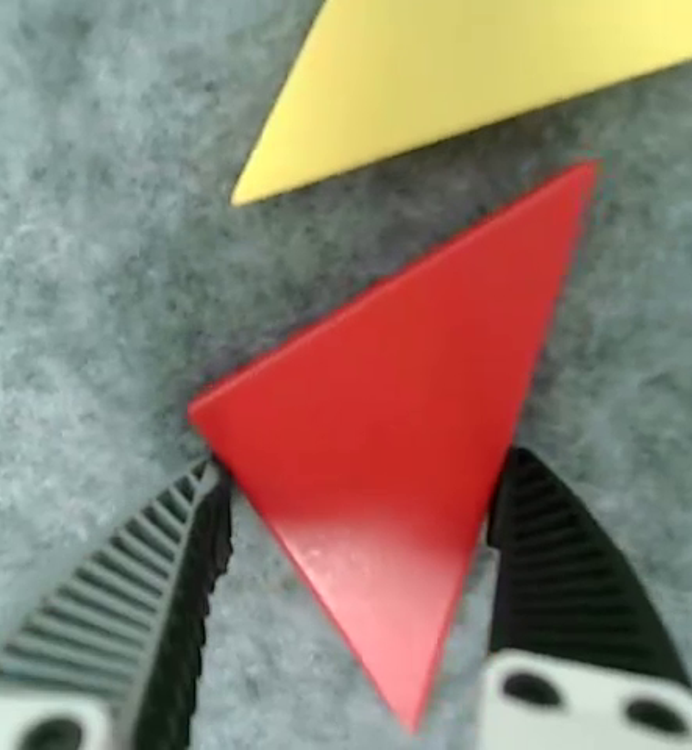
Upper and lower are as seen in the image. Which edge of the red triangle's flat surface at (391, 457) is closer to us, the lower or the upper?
Upper
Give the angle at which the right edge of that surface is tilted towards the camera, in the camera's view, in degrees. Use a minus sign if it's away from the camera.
-8
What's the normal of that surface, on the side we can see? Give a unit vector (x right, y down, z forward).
(0.07, 0.24, -0.97)
